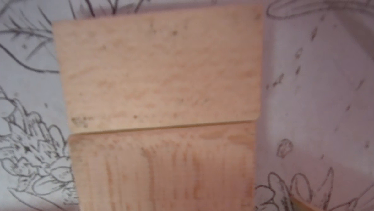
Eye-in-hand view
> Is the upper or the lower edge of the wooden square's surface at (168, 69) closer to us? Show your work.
Normal (right, down, forward): (0.02, -0.08, -1.00)
Result: the lower edge
